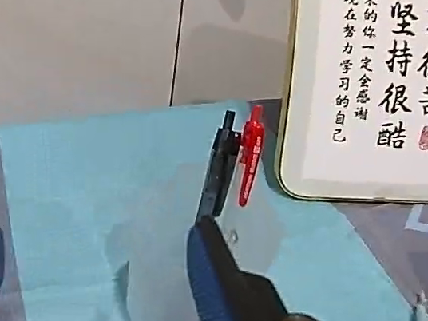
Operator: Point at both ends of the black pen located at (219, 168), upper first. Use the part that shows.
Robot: (232, 110) and (205, 225)
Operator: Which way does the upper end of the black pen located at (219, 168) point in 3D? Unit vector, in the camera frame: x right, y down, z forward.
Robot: (0.22, -0.97, 0.00)
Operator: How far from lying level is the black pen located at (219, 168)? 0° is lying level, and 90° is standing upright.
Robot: 53°
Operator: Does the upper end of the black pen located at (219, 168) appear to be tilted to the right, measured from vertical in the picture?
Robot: yep
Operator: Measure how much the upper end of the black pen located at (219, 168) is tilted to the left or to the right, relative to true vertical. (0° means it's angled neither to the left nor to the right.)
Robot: 0°
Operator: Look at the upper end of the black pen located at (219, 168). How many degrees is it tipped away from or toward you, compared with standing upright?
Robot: away from me by 37°
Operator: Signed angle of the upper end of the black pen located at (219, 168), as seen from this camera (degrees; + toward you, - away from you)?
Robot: 1
